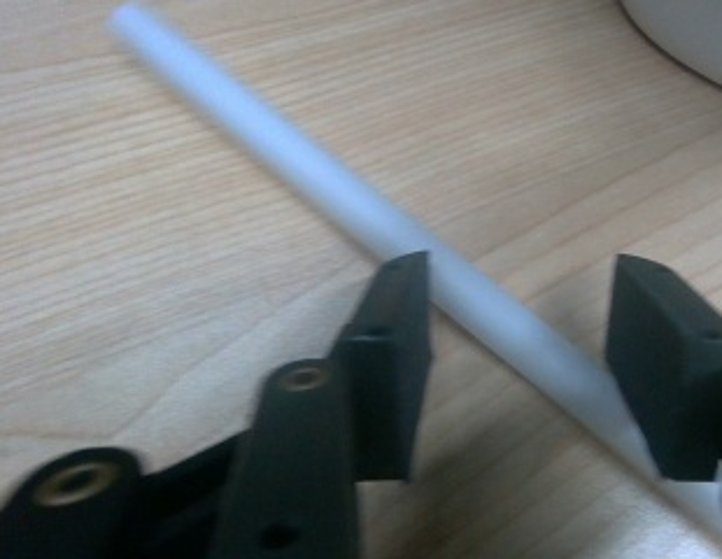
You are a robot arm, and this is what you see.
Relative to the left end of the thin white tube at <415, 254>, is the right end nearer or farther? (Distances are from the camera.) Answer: Nearer.
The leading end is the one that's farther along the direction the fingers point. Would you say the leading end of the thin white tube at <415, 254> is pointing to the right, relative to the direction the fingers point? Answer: No.
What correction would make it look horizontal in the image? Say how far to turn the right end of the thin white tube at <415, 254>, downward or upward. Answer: Turn it 39° up.
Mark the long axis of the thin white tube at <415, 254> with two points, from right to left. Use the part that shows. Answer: <670, 459> and <115, 12>
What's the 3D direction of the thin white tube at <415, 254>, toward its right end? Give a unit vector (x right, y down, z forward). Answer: (0.71, 0.61, -0.34)
